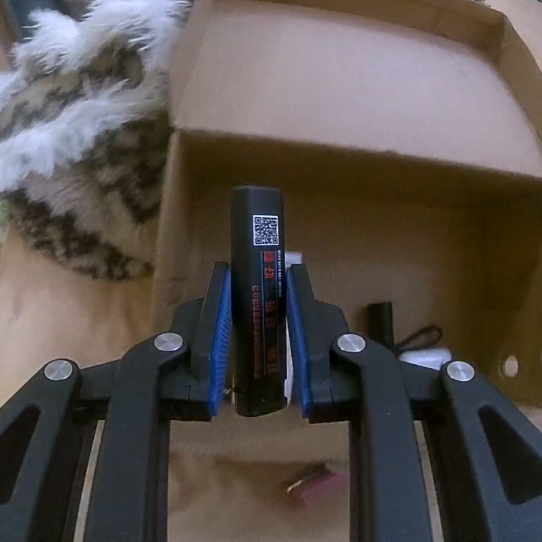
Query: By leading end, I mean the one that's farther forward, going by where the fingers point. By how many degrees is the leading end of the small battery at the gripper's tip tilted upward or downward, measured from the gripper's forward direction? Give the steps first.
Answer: Ends: upper (256, 185); lower (262, 416)
Axis, lower to upper (right, down, forward): (-0.03, -1.00, -0.06)
Fingers: (-0.04, -0.50, 0.86)
Result: 63° upward
